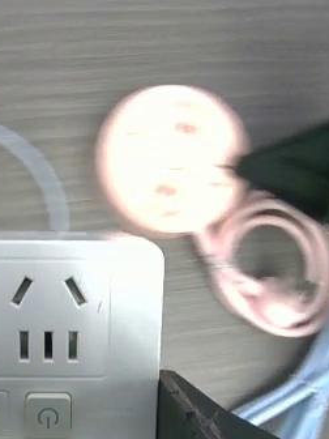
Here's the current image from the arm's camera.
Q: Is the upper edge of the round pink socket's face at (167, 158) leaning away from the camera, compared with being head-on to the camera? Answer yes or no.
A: Yes.
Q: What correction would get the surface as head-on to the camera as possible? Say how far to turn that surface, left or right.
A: Turn it 18° left.
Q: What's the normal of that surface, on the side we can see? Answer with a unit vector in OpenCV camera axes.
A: [0.30, -0.15, -0.94]
